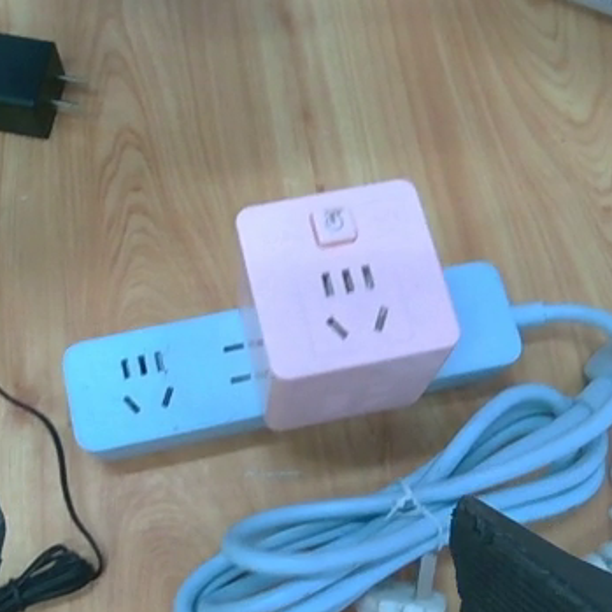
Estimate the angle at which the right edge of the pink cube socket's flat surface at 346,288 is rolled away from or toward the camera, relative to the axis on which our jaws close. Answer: 1° away
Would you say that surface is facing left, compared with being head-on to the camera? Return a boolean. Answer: false
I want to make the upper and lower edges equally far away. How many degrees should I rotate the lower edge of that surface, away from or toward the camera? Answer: turn it 25° away from the camera
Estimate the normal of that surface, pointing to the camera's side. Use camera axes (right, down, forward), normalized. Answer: [0.08, -0.39, -0.92]
